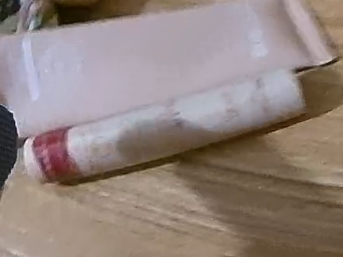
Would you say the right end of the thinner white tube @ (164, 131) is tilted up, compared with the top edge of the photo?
yes
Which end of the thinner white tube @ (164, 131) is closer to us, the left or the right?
the right end
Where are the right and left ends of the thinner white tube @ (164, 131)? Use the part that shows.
(302, 88) and (24, 166)
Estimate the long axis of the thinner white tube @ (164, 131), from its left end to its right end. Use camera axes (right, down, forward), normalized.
x=0.95, y=-0.28, z=-0.12
